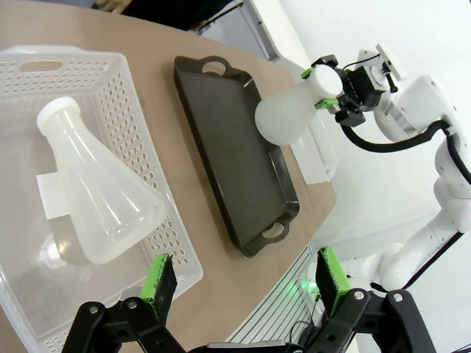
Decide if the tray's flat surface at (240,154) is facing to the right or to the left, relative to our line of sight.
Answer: Right.
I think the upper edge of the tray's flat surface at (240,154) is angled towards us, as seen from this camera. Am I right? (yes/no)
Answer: No.
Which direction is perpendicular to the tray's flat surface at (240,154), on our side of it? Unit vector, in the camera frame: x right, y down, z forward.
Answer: x=0.78, y=-0.26, z=-0.57
